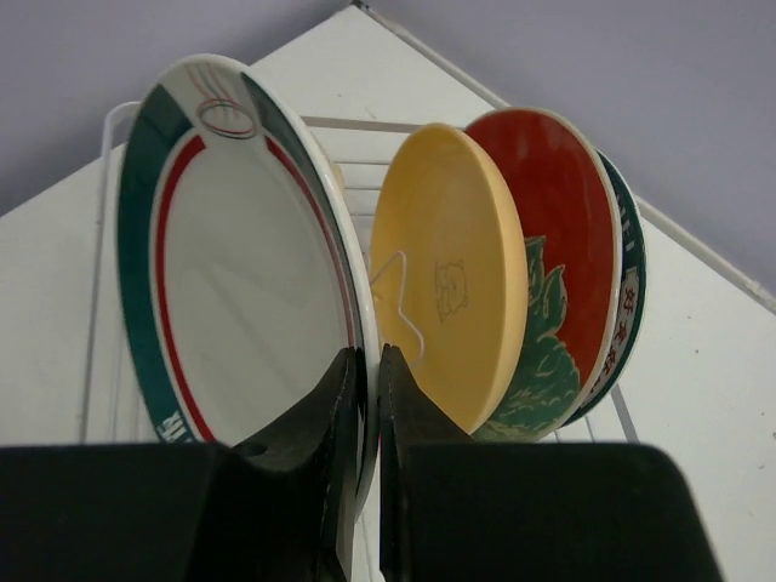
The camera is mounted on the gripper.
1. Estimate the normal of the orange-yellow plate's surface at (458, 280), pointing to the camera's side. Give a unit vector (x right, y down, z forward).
(-0.94, 0.00, -0.35)
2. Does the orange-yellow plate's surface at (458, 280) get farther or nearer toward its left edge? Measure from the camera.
Farther.
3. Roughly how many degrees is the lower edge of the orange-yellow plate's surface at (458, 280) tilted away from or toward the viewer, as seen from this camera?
2 degrees toward.
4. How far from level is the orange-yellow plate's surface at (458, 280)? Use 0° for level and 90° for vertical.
87 degrees.
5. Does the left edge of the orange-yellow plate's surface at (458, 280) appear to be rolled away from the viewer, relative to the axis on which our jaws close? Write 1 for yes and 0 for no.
1
